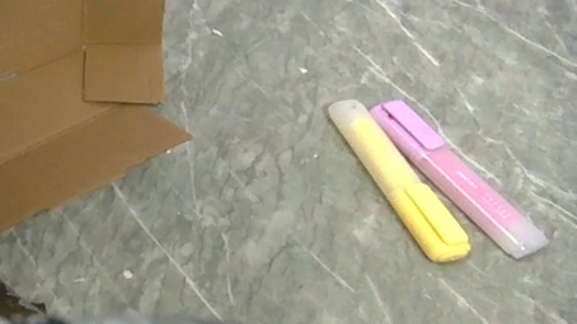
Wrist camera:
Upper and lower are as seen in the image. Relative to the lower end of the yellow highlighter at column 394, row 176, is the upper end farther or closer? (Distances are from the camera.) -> Farther
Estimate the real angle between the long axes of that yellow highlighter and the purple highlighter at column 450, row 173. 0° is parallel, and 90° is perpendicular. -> 14°
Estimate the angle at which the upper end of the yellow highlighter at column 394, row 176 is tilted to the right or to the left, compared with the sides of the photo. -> To the left by 37°
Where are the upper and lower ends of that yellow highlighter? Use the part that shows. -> column 338, row 101 and column 456, row 259
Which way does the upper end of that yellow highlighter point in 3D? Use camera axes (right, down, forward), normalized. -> (-0.42, -0.78, 0.47)
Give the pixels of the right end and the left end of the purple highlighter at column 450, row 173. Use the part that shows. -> column 532, row 252 and column 379, row 103
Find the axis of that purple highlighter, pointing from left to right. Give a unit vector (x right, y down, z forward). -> (0.57, 0.77, -0.29)
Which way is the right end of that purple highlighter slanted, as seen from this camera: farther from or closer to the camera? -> Closer to the camera
